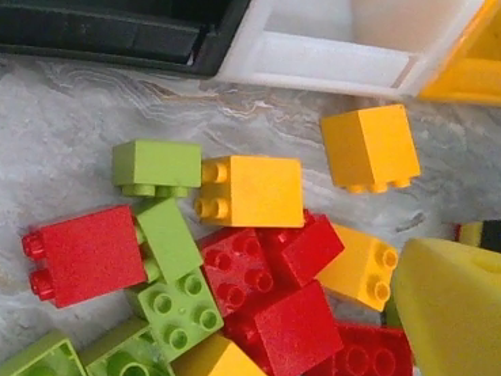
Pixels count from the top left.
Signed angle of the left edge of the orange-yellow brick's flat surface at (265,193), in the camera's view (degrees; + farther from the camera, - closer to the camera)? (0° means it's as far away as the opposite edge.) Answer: -33
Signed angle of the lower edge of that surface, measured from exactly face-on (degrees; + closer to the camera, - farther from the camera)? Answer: 1
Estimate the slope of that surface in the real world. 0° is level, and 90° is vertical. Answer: 1°.
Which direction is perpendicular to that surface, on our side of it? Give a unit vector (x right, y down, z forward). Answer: [0.52, -0.03, -0.86]
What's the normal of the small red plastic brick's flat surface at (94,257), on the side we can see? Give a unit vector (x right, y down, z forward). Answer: [0.51, -0.04, -0.86]
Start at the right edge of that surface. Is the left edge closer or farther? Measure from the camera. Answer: Closer.
